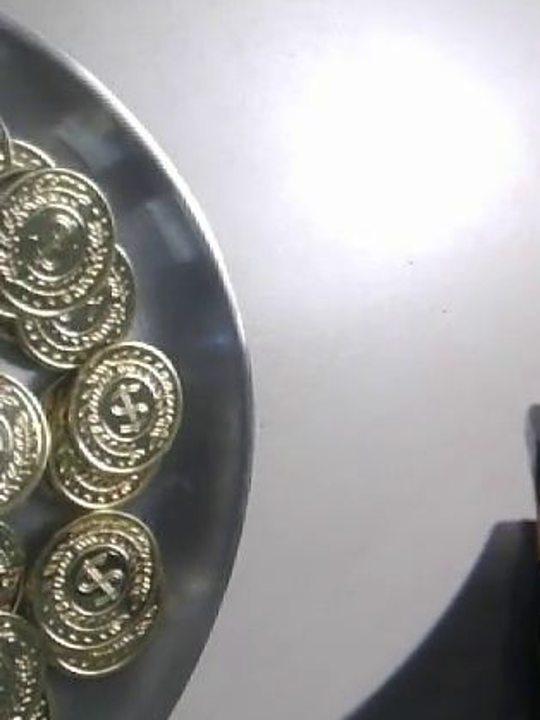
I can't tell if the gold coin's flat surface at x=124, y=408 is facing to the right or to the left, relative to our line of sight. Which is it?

right

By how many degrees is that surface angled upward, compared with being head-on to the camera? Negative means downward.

-5

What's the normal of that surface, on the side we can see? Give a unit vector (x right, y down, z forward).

(0.72, 0.04, -0.69)

